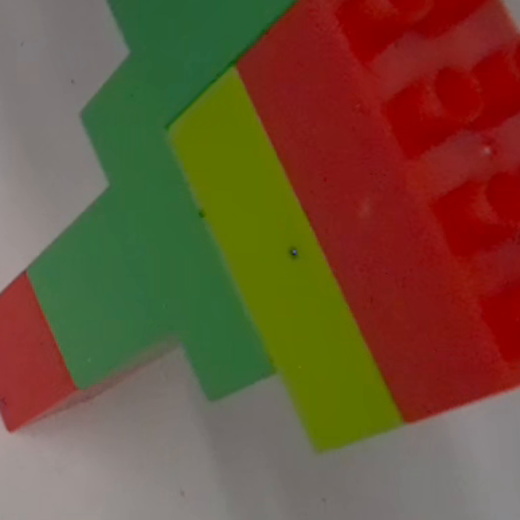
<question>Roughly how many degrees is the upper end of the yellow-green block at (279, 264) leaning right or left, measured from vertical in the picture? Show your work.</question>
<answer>Ends: upper (198, 91); lower (361, 440)
Result: left by 25°</answer>
